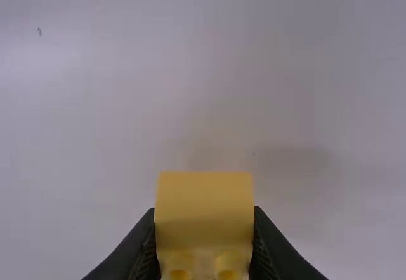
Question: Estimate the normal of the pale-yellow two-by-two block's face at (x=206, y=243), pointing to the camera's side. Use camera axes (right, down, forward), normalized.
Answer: [0.03, 0.12, -0.99]

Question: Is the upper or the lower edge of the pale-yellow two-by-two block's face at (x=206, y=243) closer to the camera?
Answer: the upper edge

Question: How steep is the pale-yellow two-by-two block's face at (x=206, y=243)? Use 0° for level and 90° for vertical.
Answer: 17°

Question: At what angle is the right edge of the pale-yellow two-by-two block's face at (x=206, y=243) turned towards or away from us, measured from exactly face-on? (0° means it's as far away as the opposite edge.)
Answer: away from us by 3°

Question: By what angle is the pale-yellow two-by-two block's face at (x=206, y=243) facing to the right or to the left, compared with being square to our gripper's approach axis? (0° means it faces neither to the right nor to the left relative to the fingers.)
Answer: to the right by 3°

